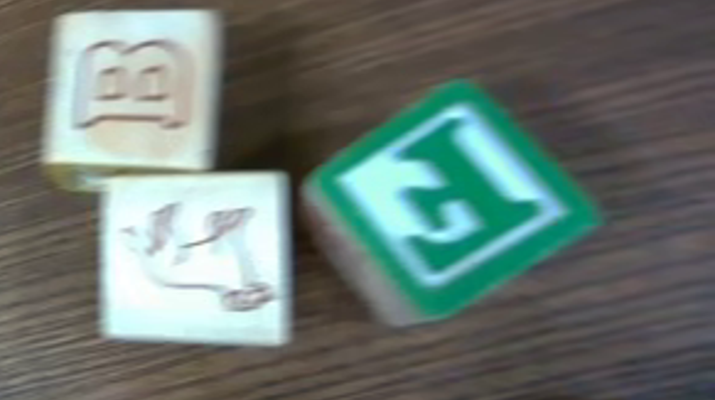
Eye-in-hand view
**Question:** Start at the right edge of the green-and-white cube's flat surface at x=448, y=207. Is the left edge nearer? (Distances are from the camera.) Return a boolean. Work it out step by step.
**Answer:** Normal (right, down, forward): x=0.11, y=-0.19, z=-0.98
Result: true

